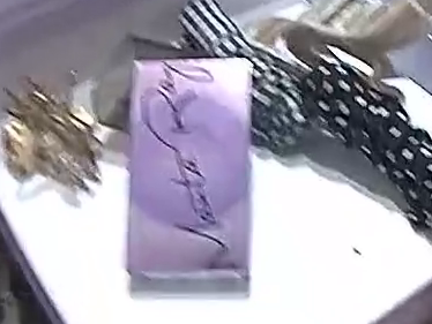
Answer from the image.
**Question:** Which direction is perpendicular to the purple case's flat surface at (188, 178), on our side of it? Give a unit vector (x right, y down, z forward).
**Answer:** (-0.07, -0.26, -0.96)

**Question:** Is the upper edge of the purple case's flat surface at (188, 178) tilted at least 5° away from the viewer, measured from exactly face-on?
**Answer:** yep

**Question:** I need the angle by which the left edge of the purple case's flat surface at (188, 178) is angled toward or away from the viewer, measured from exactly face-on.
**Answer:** 7° away

